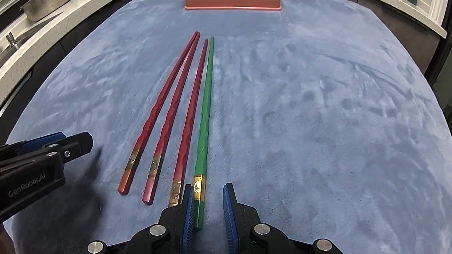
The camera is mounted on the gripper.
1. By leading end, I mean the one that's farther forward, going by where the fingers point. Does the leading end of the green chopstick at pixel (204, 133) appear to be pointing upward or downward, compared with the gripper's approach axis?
Up
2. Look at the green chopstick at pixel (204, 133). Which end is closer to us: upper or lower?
Lower
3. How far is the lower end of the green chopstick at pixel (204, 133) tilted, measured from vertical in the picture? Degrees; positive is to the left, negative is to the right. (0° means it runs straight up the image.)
5
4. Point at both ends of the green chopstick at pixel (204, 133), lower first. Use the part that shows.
(196, 229) and (212, 37)
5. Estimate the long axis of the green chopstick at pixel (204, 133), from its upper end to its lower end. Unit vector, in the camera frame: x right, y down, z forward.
x=-0.01, y=0.80, z=-0.60
